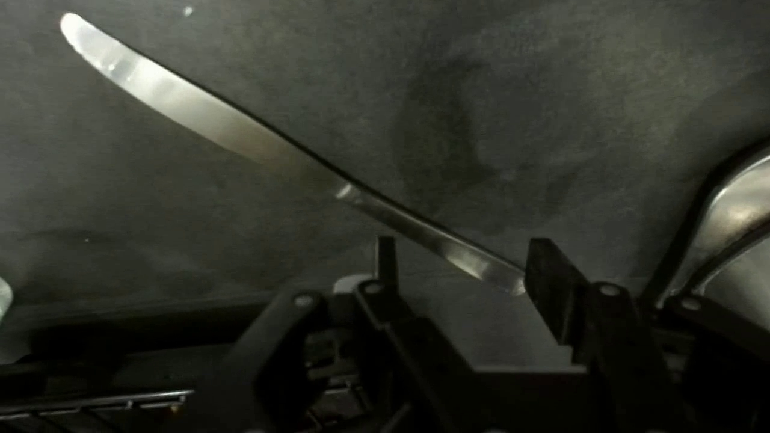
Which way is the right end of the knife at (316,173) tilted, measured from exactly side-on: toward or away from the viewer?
away
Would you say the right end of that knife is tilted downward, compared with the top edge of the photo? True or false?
true
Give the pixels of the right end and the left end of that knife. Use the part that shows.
(527,287) and (54,32)
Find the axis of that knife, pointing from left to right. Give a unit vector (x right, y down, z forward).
x=0.79, y=0.42, z=0.44
